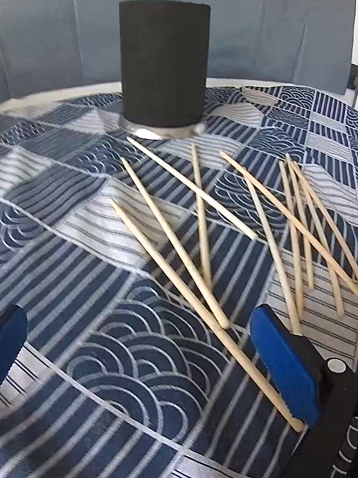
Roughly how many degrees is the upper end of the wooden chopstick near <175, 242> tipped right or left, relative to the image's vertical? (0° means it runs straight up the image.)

32° left

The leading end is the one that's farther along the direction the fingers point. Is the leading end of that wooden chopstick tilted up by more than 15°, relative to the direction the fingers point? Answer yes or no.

yes

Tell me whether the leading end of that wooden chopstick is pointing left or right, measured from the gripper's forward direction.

left

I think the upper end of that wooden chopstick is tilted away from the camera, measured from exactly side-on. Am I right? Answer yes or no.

yes

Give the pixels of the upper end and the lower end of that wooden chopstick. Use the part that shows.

<121, 157> and <227, 328>

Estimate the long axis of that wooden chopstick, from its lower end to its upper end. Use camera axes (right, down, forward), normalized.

x=-0.42, y=-0.65, z=0.64

